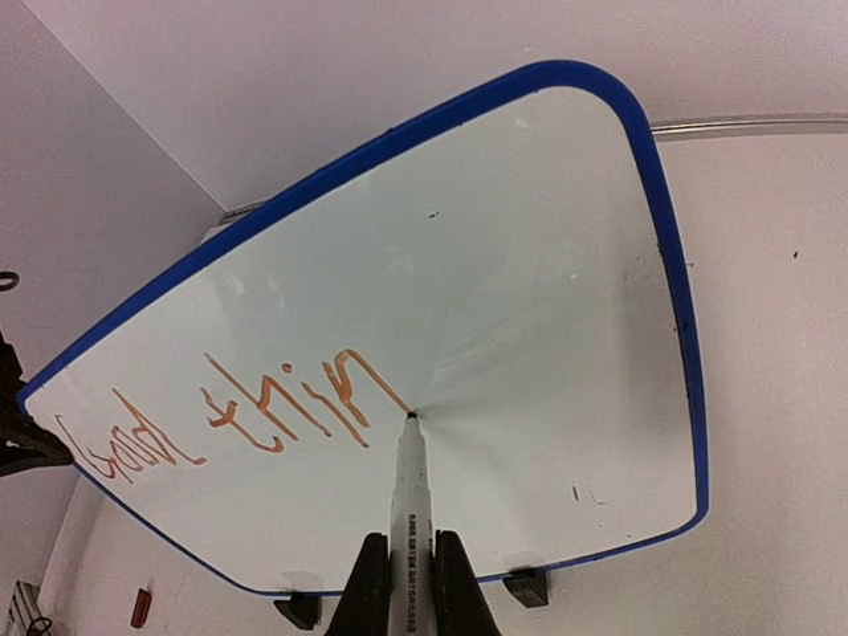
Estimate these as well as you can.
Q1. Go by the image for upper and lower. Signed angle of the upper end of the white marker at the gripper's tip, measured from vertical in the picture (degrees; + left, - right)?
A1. -1

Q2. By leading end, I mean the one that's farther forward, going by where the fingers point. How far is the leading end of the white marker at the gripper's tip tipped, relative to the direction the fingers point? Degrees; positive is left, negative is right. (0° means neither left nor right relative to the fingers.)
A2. 0

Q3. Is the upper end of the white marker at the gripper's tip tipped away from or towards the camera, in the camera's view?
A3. Away.

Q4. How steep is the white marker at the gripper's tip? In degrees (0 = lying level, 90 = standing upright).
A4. 34 degrees.

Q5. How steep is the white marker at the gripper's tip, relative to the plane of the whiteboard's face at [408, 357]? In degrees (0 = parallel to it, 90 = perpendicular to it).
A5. 67 degrees.

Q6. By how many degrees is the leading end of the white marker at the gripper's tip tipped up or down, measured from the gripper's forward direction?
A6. 14 degrees down.

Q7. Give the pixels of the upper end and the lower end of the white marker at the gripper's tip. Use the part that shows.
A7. [413, 414] and [410, 635]

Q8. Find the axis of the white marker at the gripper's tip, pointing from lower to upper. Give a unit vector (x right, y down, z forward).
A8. [-0.02, -0.21, 0.98]

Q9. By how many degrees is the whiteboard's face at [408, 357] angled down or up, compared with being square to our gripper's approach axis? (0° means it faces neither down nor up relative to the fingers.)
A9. 8 degrees down.

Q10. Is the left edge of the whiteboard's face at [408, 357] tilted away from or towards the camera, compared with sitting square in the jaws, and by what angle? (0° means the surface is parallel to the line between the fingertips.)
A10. 6 degrees away.

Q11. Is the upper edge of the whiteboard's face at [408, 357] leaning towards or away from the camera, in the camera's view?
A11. Towards.

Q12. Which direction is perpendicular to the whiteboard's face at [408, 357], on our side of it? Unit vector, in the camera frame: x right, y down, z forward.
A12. [-0.08, 0.56, -0.83]

